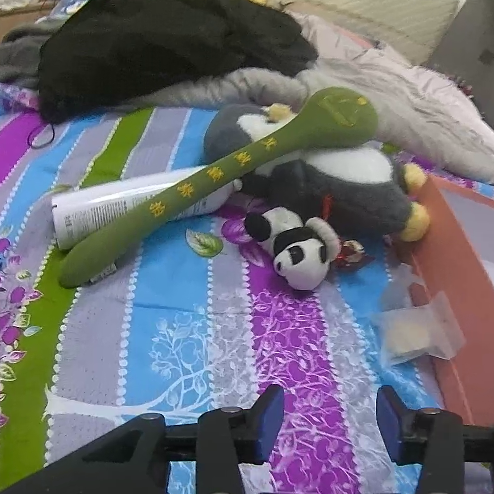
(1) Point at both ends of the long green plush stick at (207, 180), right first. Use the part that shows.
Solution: (371, 102) and (59, 282)
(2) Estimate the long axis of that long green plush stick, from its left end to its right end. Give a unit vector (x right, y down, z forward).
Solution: x=0.79, y=-0.53, z=0.32
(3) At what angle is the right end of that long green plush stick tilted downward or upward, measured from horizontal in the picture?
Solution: Upward by 30 degrees.
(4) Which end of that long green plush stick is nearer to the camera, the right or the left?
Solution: The left end.
